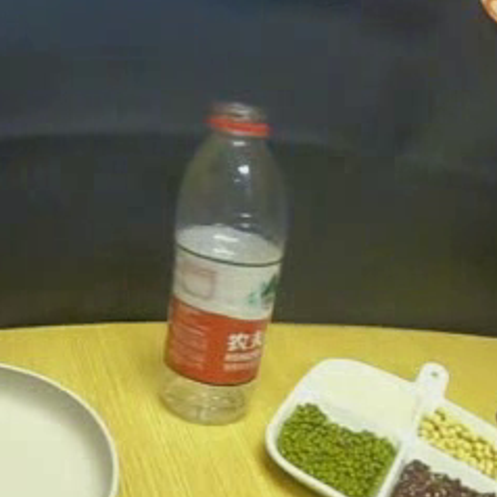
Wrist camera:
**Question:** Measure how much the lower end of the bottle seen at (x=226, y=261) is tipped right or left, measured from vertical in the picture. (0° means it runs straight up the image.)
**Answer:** Left by 6°

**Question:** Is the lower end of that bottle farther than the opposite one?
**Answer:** Yes

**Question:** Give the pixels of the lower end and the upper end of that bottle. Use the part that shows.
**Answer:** (x=201, y=423) and (x=235, y=102)

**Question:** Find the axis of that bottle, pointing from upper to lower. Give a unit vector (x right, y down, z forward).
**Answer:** x=-0.15, y=0.97, z=0.19

